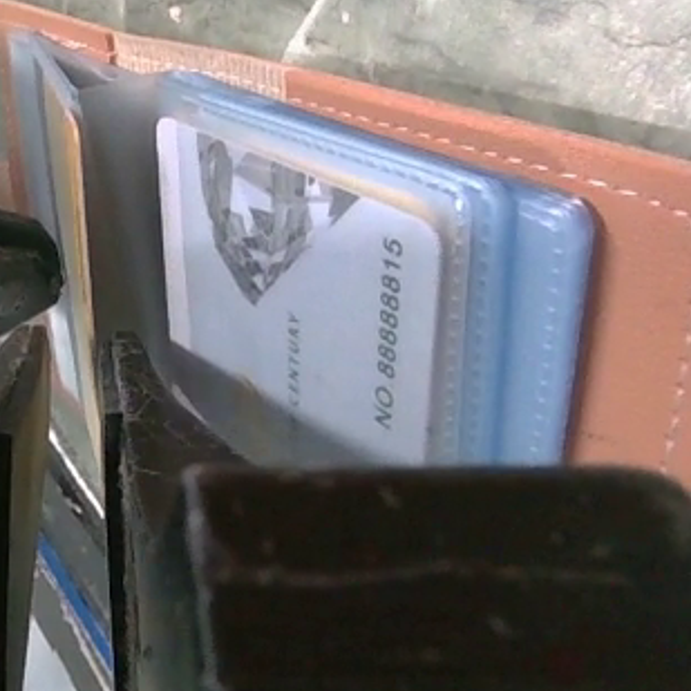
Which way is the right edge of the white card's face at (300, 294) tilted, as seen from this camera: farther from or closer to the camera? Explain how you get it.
Normal (right, down, forward): x=-0.73, y=0.31, z=-0.60
Result: closer
